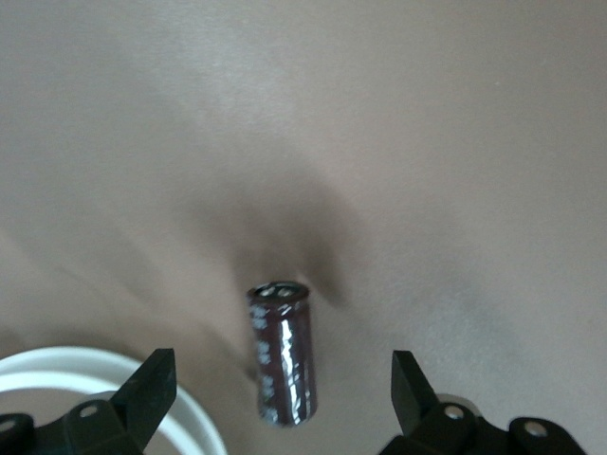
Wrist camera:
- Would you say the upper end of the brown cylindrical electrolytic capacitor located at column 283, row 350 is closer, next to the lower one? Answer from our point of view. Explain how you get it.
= Ends: upper column 278, row 281; lower column 290, row 426
Axis, lower to upper (right, down, forward): x=-0.07, y=-0.99, z=-0.14
Result: Yes.
